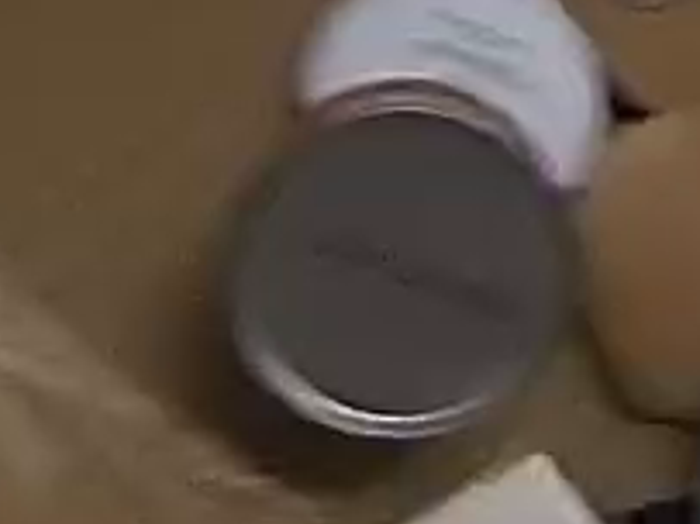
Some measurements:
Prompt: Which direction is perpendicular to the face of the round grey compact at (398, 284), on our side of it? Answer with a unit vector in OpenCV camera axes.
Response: [-0.01, 0.18, -0.98]

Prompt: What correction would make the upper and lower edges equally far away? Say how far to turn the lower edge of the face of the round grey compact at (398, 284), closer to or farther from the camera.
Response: turn it 11 degrees closer to the camera

